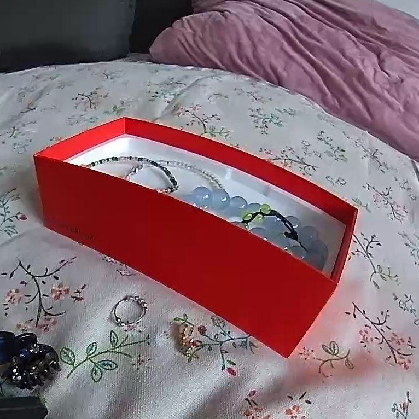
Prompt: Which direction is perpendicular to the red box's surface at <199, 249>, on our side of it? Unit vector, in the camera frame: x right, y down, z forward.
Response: (-0.44, 0.37, -0.82)

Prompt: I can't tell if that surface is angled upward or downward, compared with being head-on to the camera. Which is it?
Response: down

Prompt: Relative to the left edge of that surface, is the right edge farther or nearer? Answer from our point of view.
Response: nearer

